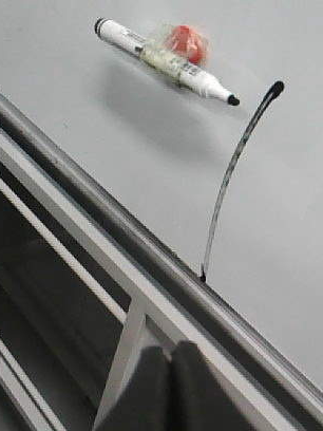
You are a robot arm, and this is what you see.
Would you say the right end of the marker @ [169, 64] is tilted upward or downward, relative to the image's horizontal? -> down
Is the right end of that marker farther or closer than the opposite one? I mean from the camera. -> closer
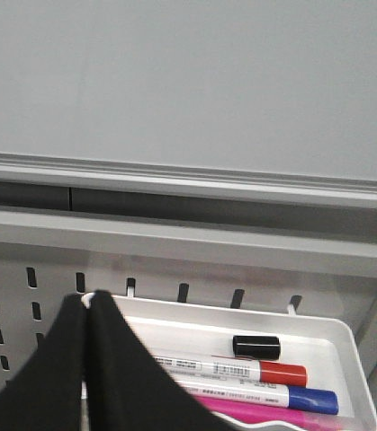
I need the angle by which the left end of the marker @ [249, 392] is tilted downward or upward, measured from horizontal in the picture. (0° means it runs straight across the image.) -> up by 8 degrees
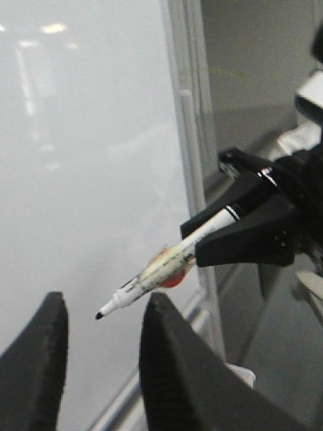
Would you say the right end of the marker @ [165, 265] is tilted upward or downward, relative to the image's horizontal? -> up
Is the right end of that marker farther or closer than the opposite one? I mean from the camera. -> closer
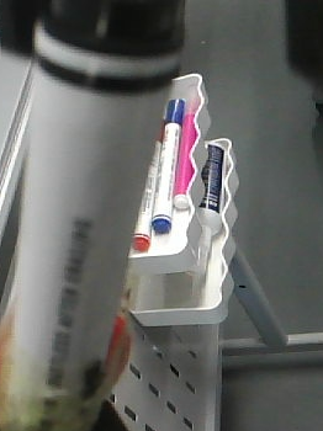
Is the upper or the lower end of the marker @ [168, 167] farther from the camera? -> upper
